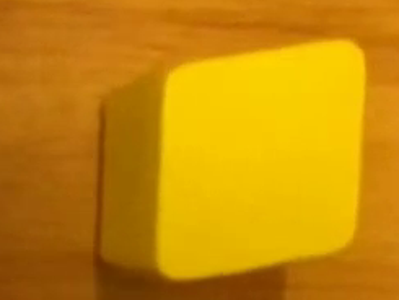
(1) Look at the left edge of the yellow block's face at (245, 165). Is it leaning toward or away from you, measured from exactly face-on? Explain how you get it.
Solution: Normal (right, down, forward): x=0.16, y=-0.04, z=-0.99
Result: Toward
